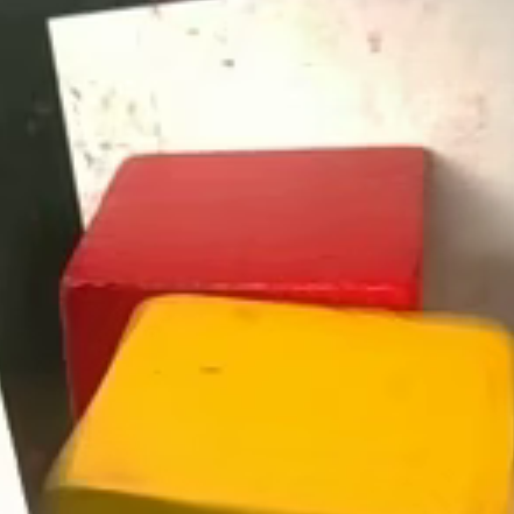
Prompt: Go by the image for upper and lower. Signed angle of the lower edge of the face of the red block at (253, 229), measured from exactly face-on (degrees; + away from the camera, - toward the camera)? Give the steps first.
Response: Normal (right, down, forward): x=-0.05, y=-0.89, z=-0.45
Result: -64

